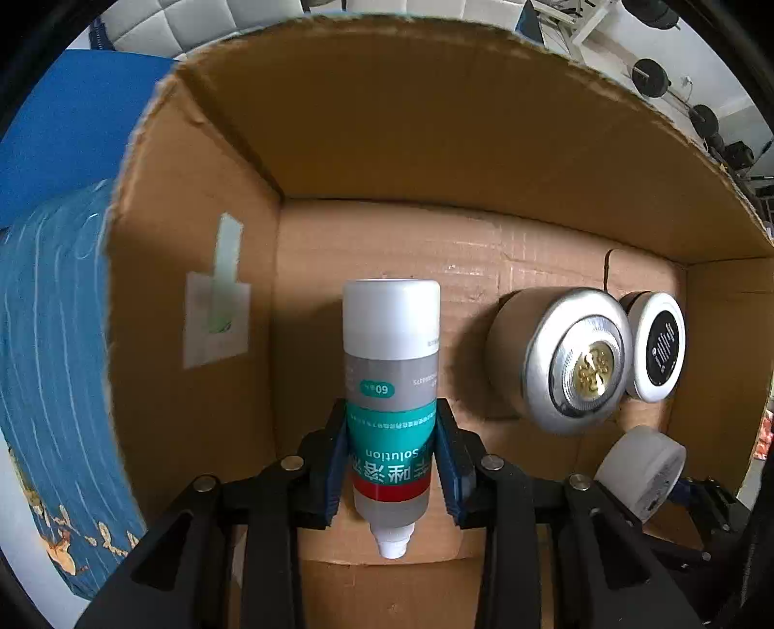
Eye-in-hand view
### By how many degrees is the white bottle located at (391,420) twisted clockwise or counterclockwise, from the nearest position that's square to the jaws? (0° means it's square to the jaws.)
1 degree counterclockwise

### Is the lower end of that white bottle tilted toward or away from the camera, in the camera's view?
away from the camera

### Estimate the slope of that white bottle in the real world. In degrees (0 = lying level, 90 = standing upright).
4 degrees

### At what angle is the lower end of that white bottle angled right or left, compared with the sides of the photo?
0 degrees

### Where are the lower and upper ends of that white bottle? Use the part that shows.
(392,558) and (390,278)

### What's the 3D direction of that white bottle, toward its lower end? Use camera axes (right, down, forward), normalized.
x=0.01, y=0.99, z=0.13

